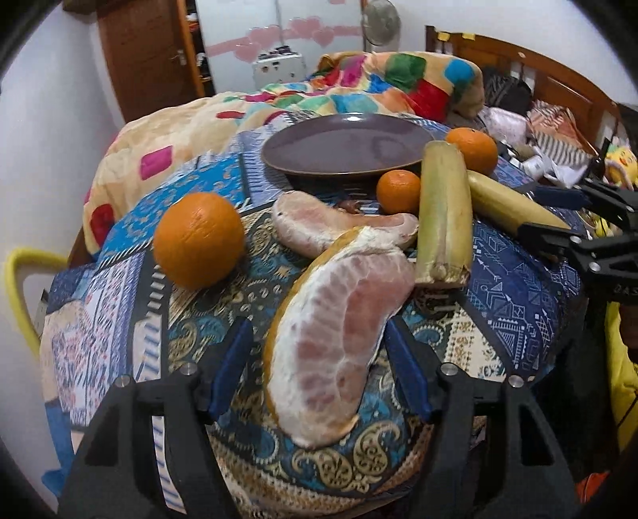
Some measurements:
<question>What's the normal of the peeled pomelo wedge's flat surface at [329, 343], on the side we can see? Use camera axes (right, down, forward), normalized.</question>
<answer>[0.31, -0.36, -0.88]</answer>
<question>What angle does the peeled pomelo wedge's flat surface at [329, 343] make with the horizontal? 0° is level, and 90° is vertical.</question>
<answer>34 deg</answer>
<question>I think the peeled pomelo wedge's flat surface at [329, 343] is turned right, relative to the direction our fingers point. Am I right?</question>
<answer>yes</answer>
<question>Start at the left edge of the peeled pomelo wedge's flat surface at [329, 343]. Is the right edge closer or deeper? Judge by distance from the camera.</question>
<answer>deeper</answer>
